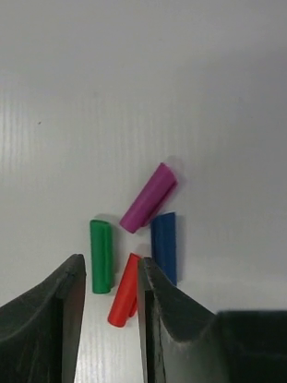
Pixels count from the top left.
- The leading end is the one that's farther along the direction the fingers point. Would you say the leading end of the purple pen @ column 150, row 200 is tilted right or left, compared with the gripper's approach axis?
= Right
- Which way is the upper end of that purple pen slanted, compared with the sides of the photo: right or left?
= Right
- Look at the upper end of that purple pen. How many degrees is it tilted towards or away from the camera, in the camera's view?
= Towards by 2 degrees
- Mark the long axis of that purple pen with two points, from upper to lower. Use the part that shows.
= column 172, row 170 and column 127, row 230
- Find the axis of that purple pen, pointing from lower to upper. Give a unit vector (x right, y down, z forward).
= (0.60, -0.80, -0.03)
